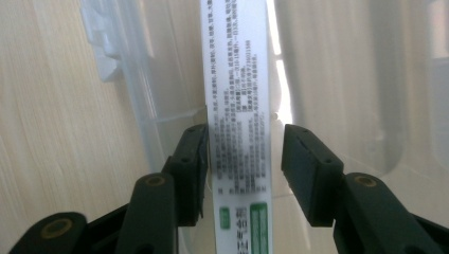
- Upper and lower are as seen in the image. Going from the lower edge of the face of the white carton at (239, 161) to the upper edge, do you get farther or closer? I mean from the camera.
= Closer
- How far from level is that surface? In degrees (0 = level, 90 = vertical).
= 5 degrees
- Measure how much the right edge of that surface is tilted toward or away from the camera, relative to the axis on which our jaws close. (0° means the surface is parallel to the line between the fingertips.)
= Toward by 2 degrees
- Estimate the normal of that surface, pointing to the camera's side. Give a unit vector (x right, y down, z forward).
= x=-0.03, y=0.10, z=-0.99
